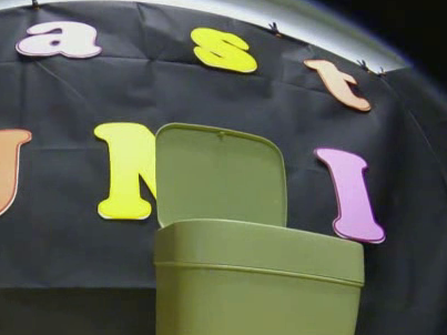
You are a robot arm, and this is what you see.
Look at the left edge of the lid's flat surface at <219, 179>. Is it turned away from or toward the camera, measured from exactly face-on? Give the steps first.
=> Normal (right, down, forward): x=0.23, y=-0.16, z=-0.96
Result: Toward
